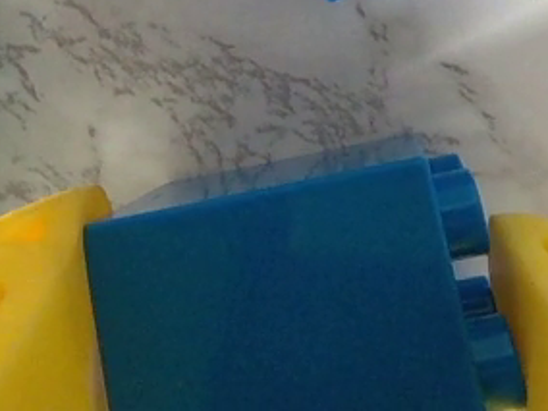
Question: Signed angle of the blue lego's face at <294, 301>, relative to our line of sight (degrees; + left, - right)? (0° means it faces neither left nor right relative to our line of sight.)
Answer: 6

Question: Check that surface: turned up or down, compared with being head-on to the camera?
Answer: down

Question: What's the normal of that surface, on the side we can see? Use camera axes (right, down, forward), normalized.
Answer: x=-0.14, y=0.14, z=-0.98

